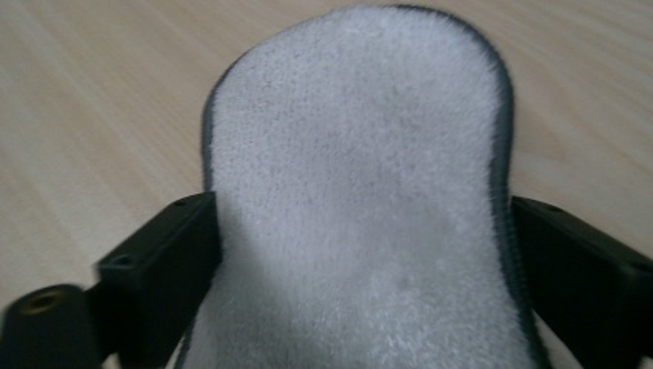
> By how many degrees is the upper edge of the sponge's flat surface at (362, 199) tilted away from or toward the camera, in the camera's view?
Away by 17°
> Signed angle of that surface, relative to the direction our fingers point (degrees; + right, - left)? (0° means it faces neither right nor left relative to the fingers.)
-7
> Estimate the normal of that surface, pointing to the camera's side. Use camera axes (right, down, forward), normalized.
x=-0.09, y=-0.33, z=-0.94
